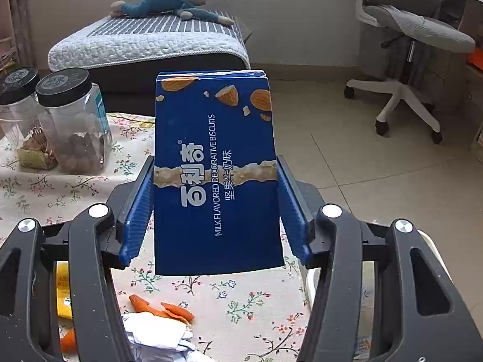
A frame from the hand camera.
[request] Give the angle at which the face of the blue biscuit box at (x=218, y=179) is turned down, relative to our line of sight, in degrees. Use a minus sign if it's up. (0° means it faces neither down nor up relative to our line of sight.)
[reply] -3
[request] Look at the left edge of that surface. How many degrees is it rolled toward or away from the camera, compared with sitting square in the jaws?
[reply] toward the camera by 3 deg
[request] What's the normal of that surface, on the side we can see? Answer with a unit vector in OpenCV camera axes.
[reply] x=0.15, y=-0.05, z=-0.99
